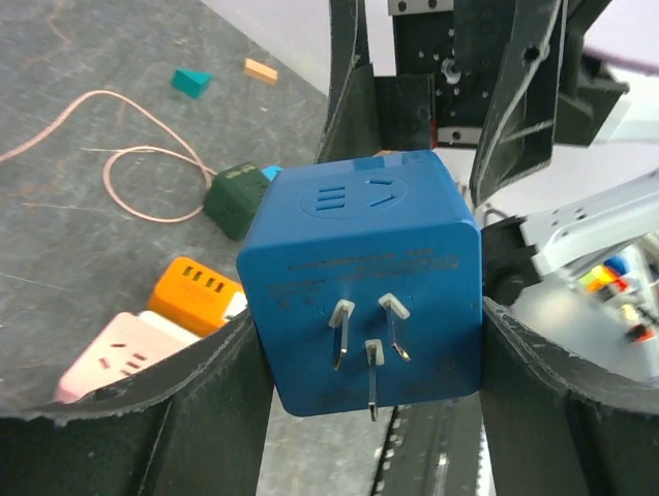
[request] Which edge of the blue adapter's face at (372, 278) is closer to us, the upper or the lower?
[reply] The upper edge
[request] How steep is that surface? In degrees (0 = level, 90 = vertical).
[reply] 71°
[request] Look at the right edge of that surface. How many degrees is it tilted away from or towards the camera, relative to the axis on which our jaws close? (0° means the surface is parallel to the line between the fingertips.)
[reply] 2° away from the camera
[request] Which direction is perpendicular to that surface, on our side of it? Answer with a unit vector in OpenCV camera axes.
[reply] [-0.06, 0.45, -0.89]
